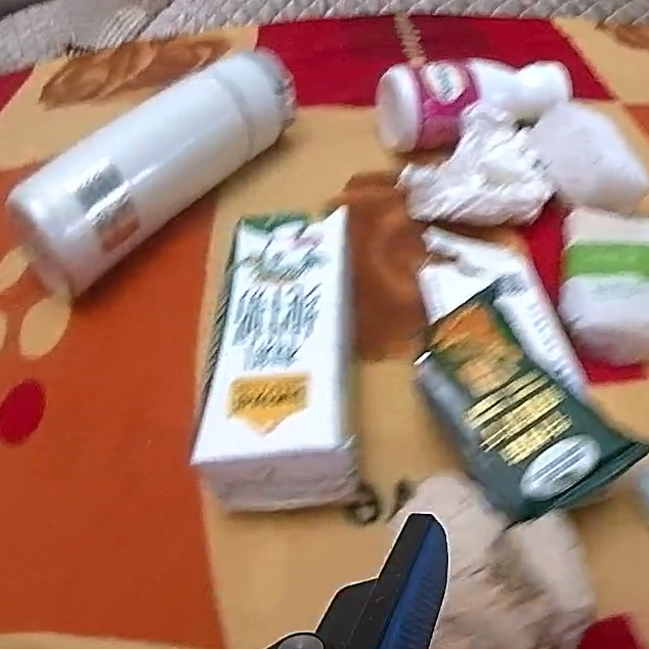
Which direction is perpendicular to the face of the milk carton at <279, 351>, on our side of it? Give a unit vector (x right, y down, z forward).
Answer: (-0.10, -0.69, -0.71)
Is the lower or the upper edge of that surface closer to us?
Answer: the lower edge
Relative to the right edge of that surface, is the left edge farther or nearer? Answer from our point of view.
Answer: farther
